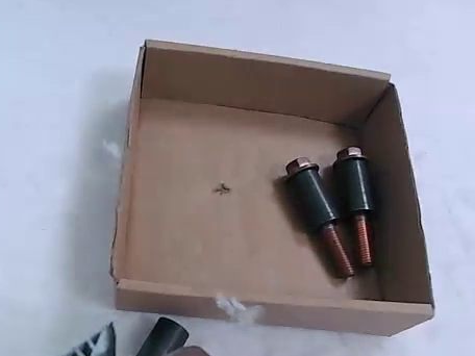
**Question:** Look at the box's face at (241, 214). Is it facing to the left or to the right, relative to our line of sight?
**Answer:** to the right

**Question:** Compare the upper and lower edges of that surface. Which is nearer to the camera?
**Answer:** the lower edge

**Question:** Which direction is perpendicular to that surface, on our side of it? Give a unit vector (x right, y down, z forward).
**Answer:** [0.24, -0.54, -0.81]

